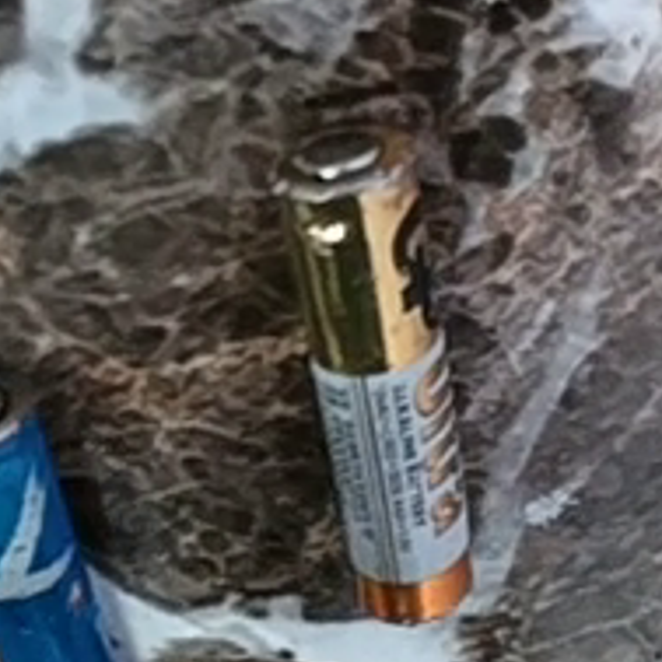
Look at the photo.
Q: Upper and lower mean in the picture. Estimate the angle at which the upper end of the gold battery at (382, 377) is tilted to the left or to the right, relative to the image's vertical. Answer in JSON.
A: {"direction": "left", "degrees": 10}
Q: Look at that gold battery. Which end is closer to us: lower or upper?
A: Upper
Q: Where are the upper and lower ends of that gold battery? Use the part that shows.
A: (333, 131) and (423, 625)
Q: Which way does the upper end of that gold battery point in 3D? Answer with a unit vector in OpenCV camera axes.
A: x=-0.18, y=-0.82, z=-0.54
